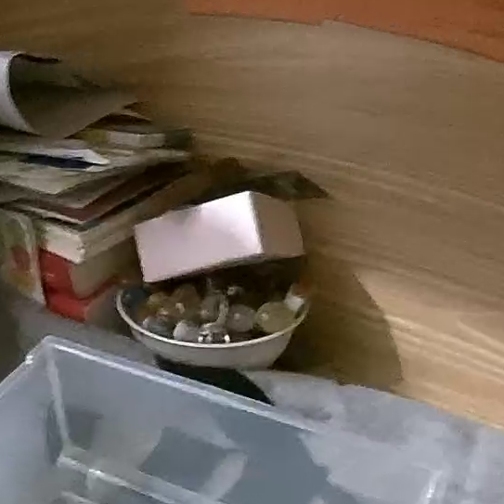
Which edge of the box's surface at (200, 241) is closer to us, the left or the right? The right edge.
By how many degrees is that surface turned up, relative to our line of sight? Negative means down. -5
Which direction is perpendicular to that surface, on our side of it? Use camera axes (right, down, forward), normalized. x=-0.37, y=0.09, z=-0.92
